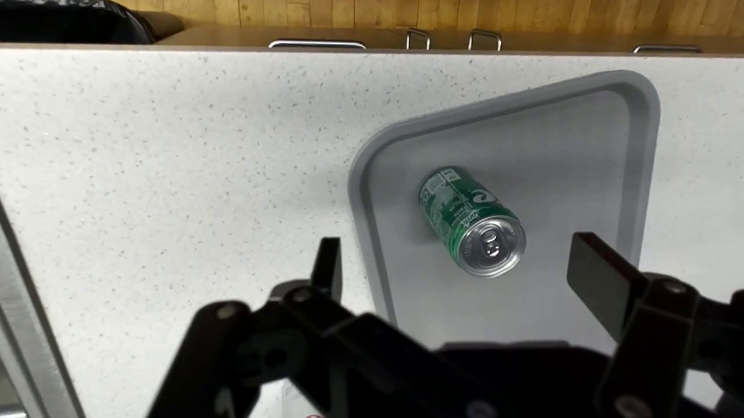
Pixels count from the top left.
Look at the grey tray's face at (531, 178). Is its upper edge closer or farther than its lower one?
Closer.
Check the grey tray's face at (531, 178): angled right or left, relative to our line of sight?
Right.
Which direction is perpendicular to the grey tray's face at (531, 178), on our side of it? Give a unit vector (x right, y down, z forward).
(0.20, 0.44, -0.87)
